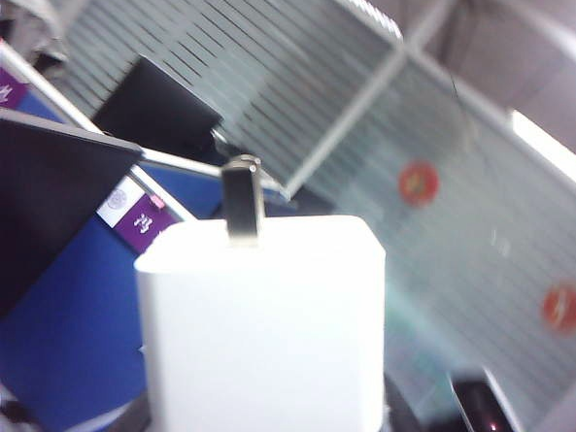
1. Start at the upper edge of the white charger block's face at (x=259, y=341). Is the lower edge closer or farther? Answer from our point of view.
farther
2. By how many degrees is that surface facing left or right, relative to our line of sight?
left by 7 degrees
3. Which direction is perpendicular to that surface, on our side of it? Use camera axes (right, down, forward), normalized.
[-0.05, 0.21, -0.98]
